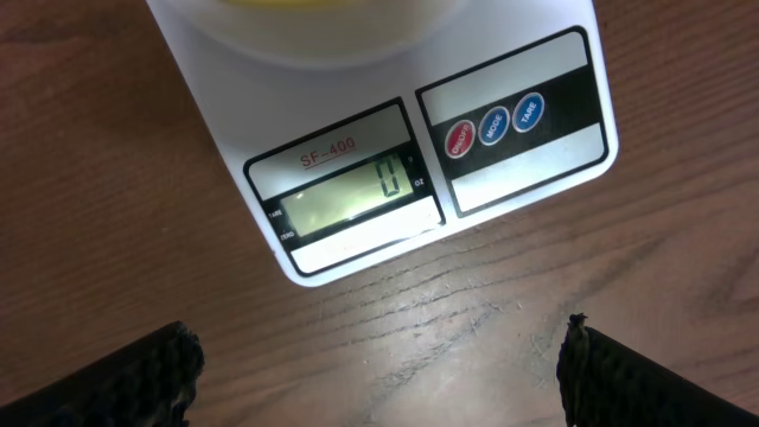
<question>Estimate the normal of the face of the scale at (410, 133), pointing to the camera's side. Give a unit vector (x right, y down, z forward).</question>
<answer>x=0.05, y=0.31, z=-0.95</answer>
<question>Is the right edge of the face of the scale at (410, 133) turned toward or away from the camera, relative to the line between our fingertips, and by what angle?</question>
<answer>3° away</answer>
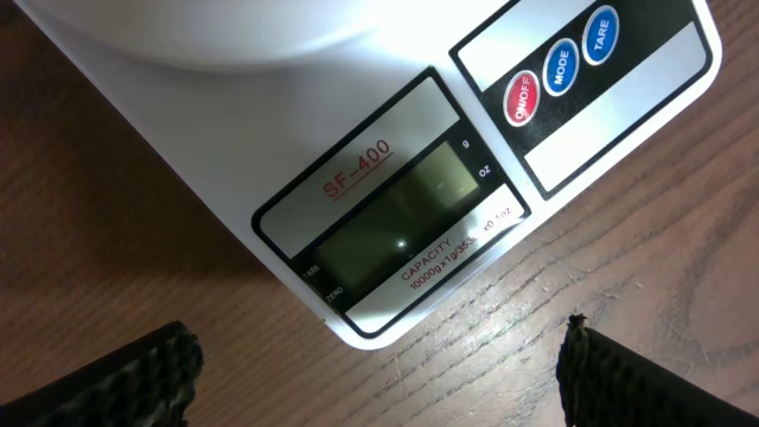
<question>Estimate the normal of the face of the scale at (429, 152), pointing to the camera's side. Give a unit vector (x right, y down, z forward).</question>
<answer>x=0.15, y=0.25, z=-0.96</answer>
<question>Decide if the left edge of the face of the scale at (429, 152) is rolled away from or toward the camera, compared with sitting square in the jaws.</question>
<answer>toward</answer>
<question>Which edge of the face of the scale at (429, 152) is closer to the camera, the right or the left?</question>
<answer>left</answer>
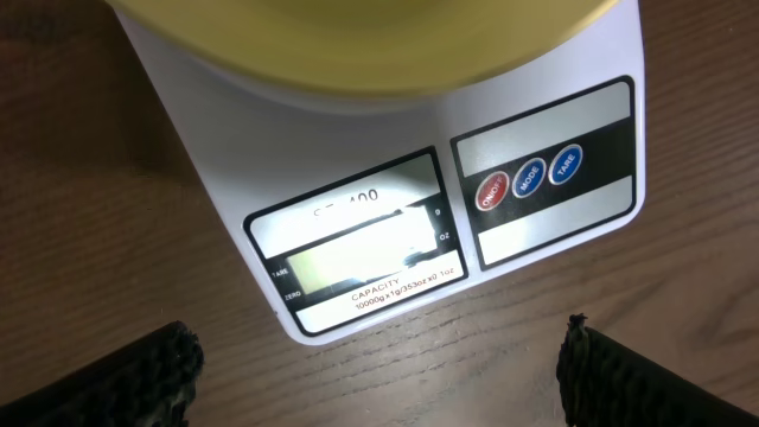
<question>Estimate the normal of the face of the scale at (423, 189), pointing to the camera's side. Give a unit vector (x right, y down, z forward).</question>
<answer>x=0.17, y=0.37, z=-0.91</answer>
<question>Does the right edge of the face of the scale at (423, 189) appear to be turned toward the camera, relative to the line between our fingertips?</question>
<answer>no</answer>
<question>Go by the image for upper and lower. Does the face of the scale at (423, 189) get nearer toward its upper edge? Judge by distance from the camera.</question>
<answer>yes</answer>
